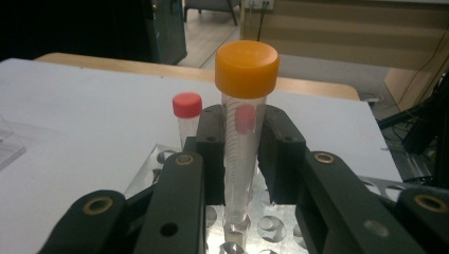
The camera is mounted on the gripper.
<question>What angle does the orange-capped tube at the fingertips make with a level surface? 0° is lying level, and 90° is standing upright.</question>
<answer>85°</answer>
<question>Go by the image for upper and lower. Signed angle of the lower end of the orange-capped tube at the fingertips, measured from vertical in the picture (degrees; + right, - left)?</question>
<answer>-4</answer>
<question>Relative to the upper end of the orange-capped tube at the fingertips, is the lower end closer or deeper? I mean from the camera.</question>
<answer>deeper</answer>
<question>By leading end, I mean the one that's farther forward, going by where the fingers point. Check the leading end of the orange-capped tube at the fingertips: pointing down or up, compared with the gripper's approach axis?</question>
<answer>down</answer>
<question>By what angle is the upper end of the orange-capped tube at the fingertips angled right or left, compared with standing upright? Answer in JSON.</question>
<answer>{"direction": "right", "degrees": 1}</answer>
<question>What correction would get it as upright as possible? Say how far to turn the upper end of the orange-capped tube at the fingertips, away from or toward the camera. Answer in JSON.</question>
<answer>{"turn": "away", "degrees": 5}</answer>
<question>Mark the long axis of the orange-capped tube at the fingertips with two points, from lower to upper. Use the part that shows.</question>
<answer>x=234, y=224 and x=248, y=40</answer>
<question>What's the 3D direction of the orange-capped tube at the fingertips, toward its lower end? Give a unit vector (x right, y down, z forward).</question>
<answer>x=0.00, y=0.72, z=0.69</answer>
